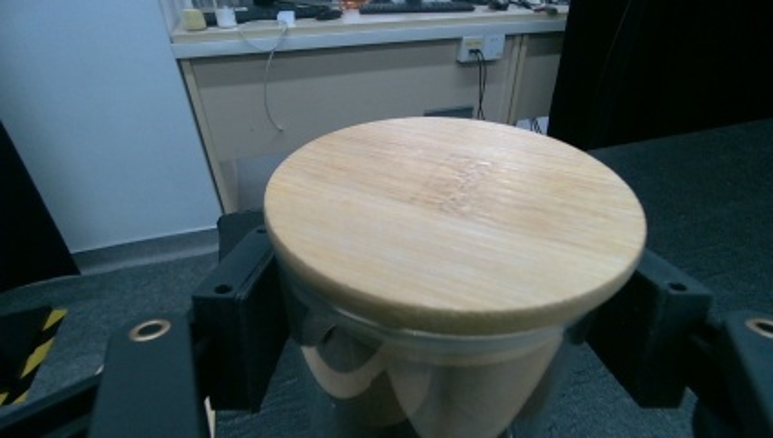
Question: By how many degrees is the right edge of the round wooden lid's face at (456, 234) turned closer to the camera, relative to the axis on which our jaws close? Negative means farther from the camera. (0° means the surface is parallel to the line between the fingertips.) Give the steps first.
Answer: Normal (right, down, forward): (0.02, -0.80, -0.61)
Line between the fingertips: (1.00, 0.00, 0.00)
Result: -1

